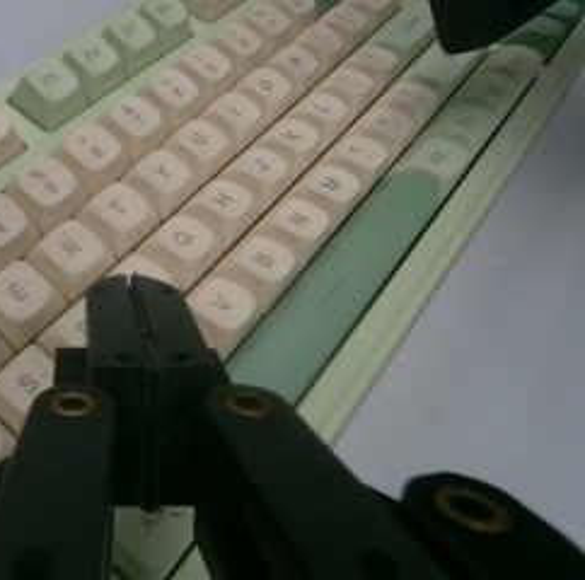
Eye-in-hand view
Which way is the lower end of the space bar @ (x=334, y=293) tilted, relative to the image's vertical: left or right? Left.
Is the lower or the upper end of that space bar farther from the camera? The upper end.
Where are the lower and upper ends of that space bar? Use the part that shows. (x=256, y=395) and (x=421, y=178)
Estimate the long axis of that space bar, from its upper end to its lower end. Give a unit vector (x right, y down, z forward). x=-0.46, y=0.61, z=-0.64
